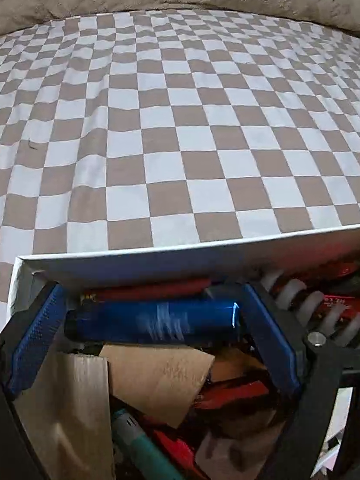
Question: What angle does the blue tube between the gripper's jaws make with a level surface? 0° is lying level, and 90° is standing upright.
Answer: 13°.

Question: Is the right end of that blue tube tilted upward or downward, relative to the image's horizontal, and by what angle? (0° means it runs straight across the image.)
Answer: 0°.

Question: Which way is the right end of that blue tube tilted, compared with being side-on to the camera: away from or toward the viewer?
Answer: Toward.

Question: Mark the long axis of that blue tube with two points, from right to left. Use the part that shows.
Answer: [239, 320] and [64, 319]

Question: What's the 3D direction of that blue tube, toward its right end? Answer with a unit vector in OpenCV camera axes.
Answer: [0.99, -0.08, -0.14]

